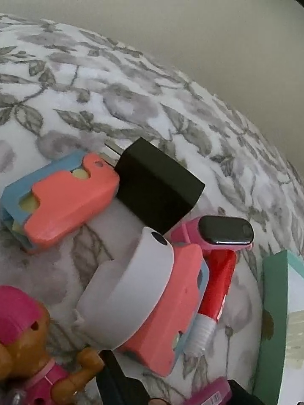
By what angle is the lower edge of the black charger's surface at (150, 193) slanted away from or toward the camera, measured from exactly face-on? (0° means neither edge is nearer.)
29 degrees away from the camera

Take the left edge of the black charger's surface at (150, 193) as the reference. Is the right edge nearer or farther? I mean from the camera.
nearer

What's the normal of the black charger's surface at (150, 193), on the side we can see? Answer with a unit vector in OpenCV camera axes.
[-0.41, 0.47, -0.78]

